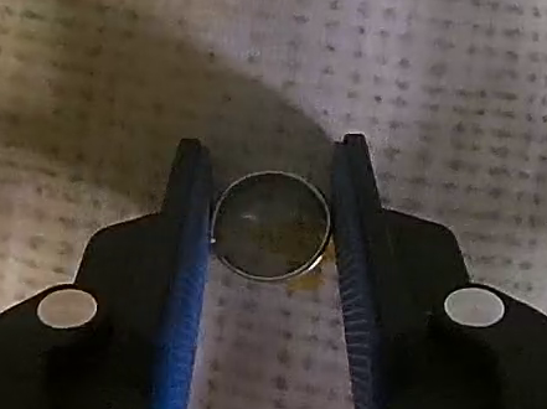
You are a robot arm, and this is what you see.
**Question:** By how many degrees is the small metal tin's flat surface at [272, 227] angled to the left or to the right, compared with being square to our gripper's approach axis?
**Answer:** to the right by 2°

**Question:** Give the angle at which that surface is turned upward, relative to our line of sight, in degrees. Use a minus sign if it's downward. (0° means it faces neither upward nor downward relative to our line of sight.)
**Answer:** -3

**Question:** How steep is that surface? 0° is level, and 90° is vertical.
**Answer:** 1°

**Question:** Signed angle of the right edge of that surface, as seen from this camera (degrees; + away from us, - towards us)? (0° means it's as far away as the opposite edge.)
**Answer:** 1

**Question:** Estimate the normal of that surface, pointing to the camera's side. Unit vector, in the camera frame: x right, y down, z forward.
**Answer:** [0.02, 0.03, -1.00]

